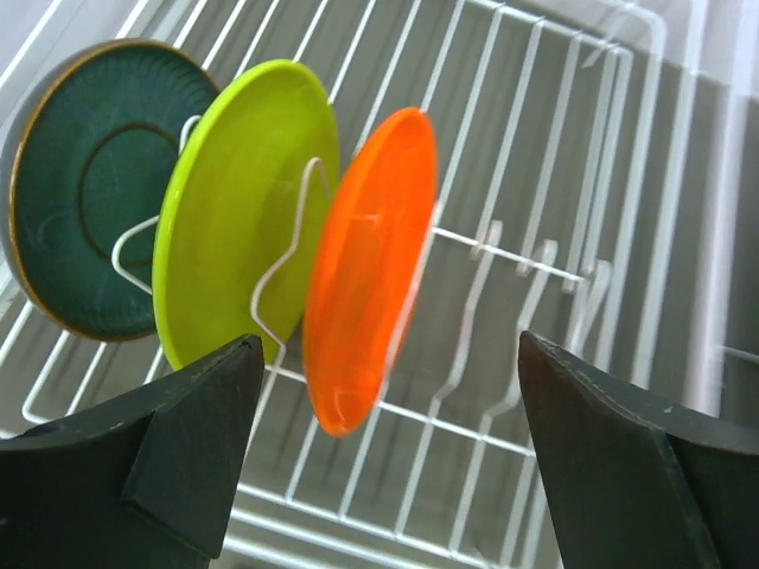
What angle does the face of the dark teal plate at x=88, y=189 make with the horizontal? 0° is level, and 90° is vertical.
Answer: 64°
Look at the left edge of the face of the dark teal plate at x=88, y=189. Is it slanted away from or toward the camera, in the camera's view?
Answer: Toward
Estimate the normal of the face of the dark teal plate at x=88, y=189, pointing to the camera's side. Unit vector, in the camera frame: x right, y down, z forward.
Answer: (0.90, 0.19, -0.39)
